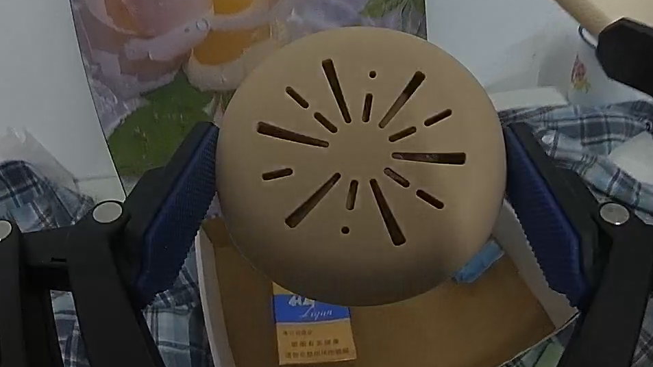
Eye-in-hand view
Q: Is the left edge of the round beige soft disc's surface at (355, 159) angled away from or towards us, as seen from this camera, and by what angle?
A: 0°
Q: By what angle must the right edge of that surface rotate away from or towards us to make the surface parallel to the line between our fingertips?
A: 0°
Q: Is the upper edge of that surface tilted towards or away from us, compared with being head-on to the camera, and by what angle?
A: away by 18°
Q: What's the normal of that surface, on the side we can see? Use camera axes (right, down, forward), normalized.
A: x=-0.06, y=-0.25, z=-0.97
